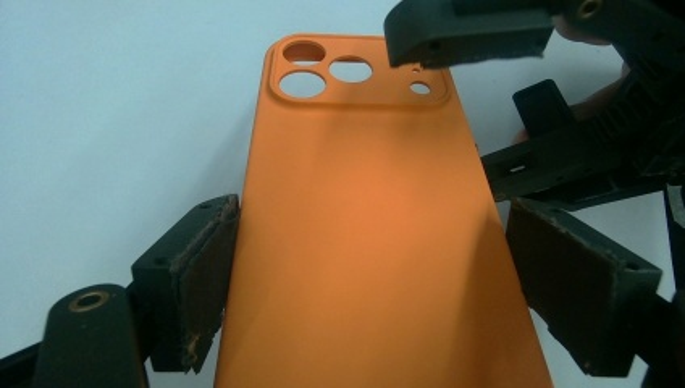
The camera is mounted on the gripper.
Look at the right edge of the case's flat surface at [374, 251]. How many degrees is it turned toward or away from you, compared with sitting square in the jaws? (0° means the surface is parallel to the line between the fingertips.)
Away by 3 degrees.
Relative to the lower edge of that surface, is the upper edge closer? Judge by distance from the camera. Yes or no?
No.
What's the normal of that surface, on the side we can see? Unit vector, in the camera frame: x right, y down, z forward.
[0.06, -0.55, -0.83]
